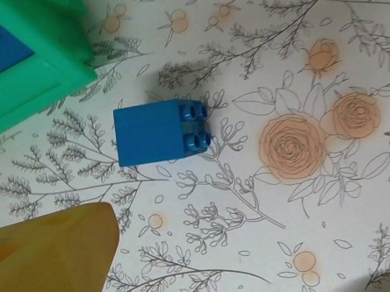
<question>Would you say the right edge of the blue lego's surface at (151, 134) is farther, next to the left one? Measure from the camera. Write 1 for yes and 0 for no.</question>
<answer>0</answer>
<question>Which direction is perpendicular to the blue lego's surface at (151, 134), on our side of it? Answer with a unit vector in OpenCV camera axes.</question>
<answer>[-0.40, 0.09, -0.91]</answer>
